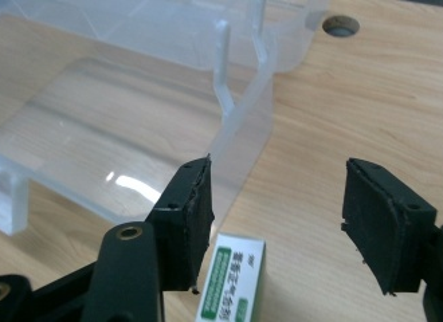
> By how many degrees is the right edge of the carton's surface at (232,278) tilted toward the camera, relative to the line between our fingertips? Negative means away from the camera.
6
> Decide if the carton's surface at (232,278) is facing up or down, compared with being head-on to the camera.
Up.
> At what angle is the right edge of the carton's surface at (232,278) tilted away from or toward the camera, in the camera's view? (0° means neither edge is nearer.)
Toward by 9 degrees.
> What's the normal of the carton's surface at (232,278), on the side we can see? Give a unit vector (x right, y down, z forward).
x=-0.19, y=-0.50, z=-0.84
